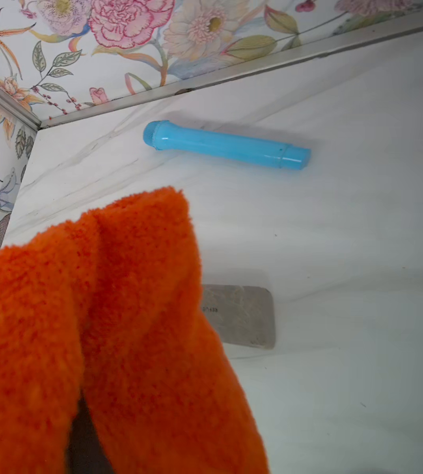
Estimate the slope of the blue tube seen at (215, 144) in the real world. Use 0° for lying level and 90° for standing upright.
6 degrees
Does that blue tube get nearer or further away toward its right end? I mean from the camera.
Nearer
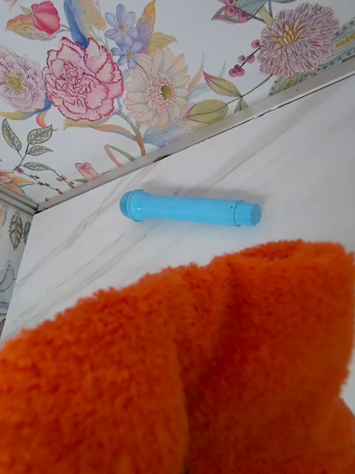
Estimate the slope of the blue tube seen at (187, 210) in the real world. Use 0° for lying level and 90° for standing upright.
5 degrees
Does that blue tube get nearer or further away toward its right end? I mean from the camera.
Nearer
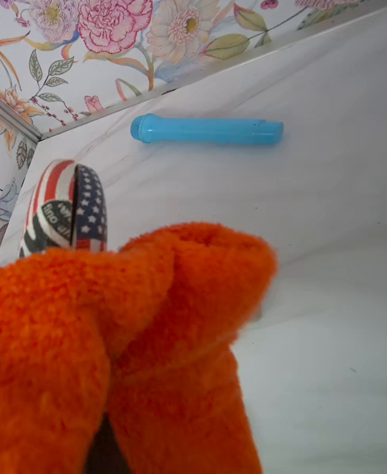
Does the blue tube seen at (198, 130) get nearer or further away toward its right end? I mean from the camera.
Nearer
